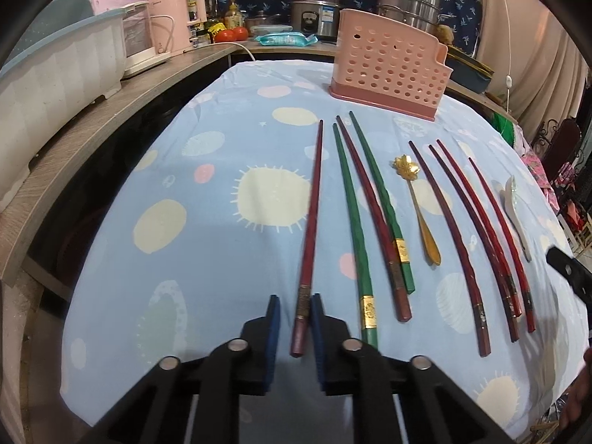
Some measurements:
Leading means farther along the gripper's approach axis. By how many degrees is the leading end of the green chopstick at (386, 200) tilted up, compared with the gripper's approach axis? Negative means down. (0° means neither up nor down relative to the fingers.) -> 42
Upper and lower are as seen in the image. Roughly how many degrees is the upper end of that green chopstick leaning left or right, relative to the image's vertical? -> Left by 19 deg
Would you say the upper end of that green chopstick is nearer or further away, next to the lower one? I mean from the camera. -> Further away
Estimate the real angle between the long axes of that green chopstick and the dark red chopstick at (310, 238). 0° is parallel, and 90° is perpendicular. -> 7 deg
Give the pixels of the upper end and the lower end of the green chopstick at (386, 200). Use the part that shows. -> (349, 111) and (411, 293)
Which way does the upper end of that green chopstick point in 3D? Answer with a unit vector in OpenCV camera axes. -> (-0.01, -0.79, 0.62)
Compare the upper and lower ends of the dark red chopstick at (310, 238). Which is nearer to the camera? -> The lower end
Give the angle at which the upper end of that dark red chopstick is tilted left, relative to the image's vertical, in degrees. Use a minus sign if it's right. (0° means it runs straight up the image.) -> -6
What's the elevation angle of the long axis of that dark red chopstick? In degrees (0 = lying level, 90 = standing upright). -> 0 deg
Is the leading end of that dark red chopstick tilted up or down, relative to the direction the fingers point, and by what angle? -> Up by 42 deg
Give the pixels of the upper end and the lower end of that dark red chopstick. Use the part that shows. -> (321, 120) and (296, 357)
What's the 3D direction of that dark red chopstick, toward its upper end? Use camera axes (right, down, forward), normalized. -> (0.12, -0.79, 0.61)
